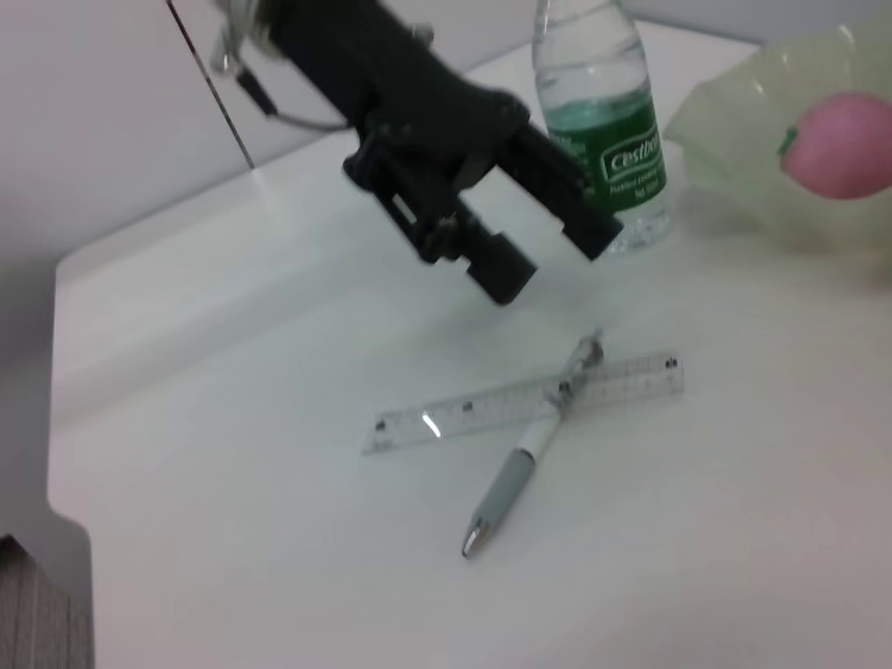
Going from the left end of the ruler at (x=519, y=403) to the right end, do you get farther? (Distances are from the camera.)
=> no
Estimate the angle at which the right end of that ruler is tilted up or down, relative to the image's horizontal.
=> 12° up
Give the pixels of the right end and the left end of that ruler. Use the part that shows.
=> (x=682, y=368) and (x=360, y=439)
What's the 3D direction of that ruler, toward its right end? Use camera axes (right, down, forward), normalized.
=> [0.95, -0.23, -0.22]
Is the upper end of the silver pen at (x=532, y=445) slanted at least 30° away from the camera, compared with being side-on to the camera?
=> yes
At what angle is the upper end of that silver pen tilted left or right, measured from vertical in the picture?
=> 31° right
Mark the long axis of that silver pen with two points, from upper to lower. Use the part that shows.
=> (x=598, y=336) and (x=465, y=557)
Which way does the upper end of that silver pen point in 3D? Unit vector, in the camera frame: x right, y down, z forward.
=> [0.47, -0.57, 0.67]
